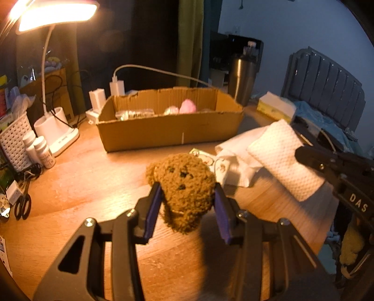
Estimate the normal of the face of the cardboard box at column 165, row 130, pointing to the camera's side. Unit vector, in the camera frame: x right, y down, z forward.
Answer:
[0.20, 0.76, -0.62]
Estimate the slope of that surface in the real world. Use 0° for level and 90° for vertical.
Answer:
81 degrees
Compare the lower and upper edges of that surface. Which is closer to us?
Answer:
upper
